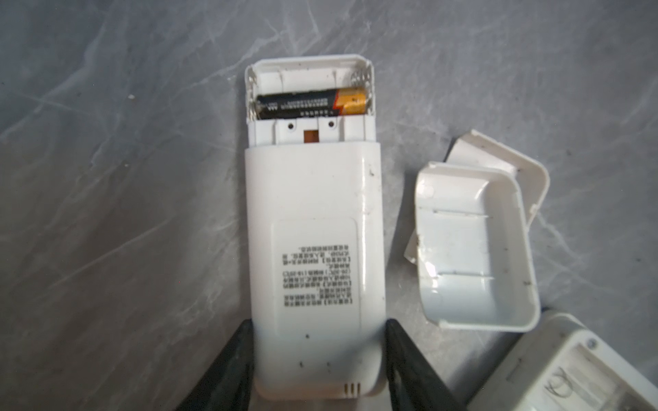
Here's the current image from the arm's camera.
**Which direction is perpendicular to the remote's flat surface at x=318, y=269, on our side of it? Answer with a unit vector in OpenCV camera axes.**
x=0.02, y=0.01, z=-1.00

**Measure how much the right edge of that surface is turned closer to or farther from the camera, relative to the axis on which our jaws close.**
Closer by 2 deg

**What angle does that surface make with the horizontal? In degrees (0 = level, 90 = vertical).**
1 deg

